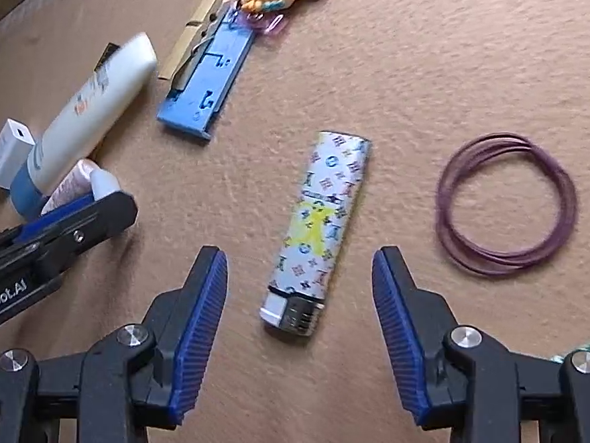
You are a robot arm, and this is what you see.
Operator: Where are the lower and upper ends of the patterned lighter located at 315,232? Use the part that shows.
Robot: 283,331 and 346,132
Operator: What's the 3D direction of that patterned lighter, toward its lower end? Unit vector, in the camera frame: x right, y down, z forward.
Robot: (-0.30, 0.95, 0.00)
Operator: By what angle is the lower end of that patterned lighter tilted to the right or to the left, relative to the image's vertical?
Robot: to the left by 18 deg
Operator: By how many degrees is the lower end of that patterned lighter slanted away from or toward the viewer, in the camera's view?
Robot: 0 deg
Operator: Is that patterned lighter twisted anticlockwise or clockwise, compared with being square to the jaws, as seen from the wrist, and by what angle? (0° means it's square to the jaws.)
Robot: clockwise by 19 deg
